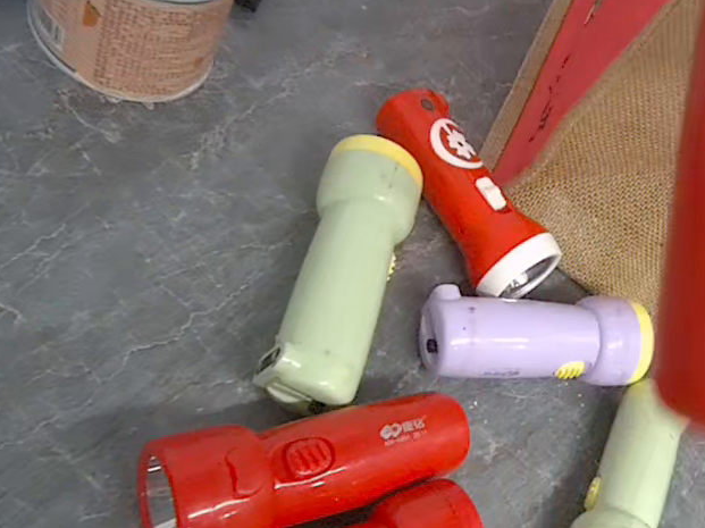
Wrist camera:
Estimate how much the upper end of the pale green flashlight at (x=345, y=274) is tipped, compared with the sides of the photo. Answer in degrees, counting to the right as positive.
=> 15
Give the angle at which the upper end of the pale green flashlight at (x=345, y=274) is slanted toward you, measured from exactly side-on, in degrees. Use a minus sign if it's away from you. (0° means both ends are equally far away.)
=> -32
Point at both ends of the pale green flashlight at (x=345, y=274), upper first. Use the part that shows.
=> (x=381, y=137) and (x=308, y=413)
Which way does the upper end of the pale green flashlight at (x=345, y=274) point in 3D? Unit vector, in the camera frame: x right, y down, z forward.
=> [0.22, -0.82, 0.53]
